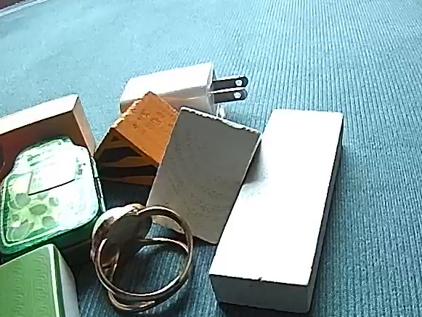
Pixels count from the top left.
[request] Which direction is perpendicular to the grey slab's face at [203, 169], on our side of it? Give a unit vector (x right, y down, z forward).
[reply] [-0.12, -0.06, -0.99]
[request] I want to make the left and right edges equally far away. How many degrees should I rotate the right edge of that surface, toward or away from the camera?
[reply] turn it away from the camera by 8 degrees
